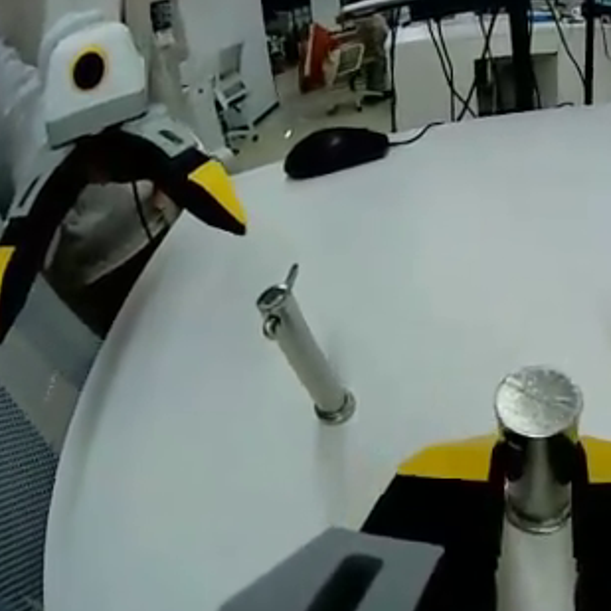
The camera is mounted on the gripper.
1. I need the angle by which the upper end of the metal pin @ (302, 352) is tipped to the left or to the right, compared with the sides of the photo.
30° left.
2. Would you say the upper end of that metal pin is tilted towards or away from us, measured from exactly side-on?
Towards.
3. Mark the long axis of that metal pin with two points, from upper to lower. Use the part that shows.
(264, 281) and (345, 420)
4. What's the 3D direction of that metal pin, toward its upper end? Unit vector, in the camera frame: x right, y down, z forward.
(-0.37, -0.74, -0.57)
